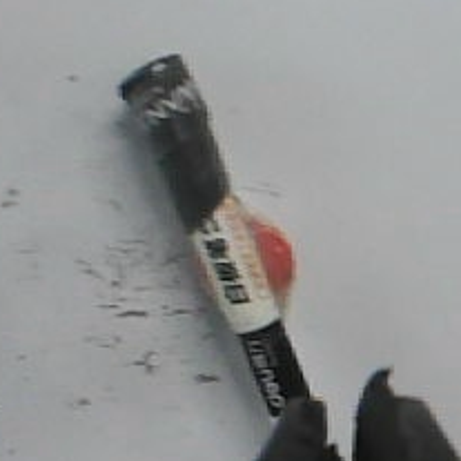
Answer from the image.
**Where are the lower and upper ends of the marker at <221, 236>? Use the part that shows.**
<293, 408> and <148, 62>

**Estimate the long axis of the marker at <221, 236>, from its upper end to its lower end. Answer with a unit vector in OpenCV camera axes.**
(0.37, 0.90, 0.22)

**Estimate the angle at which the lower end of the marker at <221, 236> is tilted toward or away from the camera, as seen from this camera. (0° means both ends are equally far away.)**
away by 13 deg

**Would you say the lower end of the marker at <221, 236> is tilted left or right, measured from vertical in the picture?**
right

